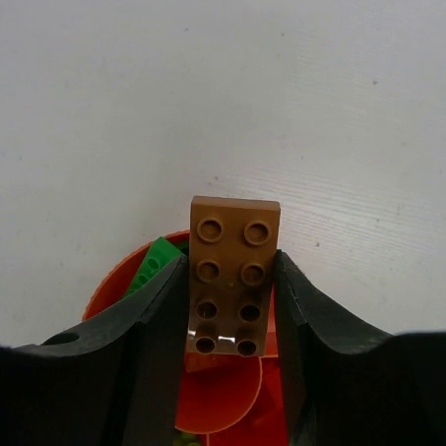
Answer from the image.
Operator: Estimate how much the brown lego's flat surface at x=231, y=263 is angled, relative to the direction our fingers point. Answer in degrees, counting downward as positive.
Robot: -34
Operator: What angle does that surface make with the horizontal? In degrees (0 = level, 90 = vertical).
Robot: 24 degrees.
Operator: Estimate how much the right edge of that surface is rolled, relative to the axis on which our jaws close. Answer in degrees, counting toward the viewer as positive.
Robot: 0
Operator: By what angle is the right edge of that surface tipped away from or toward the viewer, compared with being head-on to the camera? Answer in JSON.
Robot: {"direction": "toward", "degrees": 2}
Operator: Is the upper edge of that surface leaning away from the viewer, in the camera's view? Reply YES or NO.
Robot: NO
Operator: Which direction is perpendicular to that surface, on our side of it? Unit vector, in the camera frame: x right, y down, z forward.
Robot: [-0.06, 0.31, -0.95]
